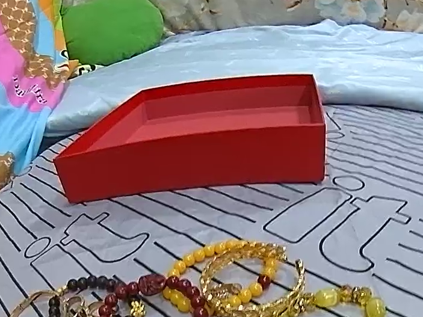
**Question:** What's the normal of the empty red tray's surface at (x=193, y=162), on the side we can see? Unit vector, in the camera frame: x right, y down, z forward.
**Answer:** [-0.17, 0.43, -0.89]

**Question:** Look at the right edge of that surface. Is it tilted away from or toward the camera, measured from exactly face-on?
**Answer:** toward the camera

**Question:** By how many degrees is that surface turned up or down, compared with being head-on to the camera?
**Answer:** down by 27°

